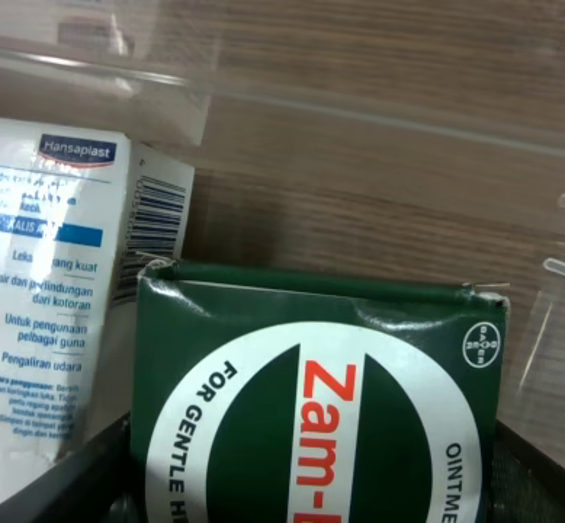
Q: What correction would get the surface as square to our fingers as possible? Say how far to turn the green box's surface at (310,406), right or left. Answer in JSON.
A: {"turn": "left", "degrees": 1}
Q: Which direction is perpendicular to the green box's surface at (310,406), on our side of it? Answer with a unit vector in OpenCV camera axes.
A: x=-0.06, y=0.02, z=-1.00
